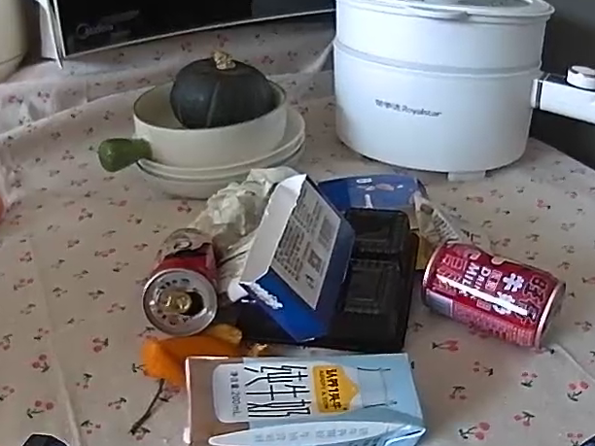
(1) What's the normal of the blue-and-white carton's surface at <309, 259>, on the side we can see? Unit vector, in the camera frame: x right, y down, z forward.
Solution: x=0.76, y=-0.33, z=-0.56
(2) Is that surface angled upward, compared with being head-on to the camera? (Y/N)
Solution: Y
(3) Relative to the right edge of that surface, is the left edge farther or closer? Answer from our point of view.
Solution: closer
